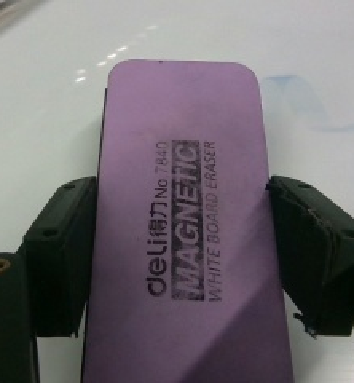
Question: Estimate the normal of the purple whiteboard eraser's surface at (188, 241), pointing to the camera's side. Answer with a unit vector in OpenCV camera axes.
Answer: [0.09, -0.38, -0.92]

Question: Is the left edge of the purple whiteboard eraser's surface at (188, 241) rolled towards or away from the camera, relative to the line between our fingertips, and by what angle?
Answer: 1 deg towards.

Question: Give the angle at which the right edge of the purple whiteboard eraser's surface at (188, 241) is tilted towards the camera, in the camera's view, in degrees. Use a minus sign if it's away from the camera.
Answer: -7

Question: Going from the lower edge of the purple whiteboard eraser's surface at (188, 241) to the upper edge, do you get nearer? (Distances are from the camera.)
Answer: No.

